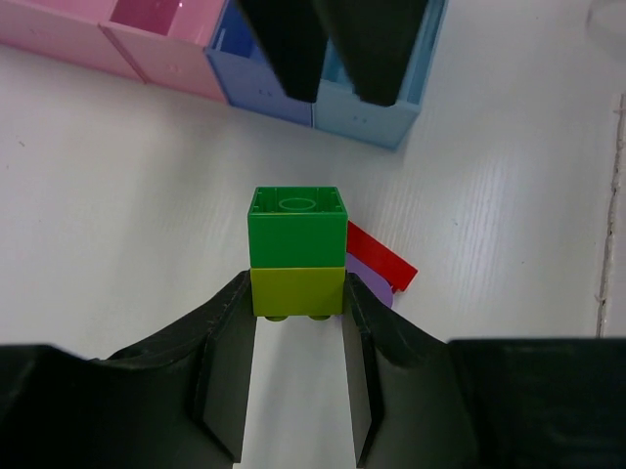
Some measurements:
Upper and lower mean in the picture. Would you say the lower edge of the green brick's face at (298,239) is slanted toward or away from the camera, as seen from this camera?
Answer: away
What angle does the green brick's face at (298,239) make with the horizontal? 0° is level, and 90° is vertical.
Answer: 29 deg
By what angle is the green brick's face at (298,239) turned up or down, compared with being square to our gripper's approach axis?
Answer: 30 deg up
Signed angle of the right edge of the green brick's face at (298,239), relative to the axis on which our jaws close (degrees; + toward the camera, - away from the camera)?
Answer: -2
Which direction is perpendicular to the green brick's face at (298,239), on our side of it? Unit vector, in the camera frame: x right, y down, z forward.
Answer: [0.03, 0.34, -0.94]
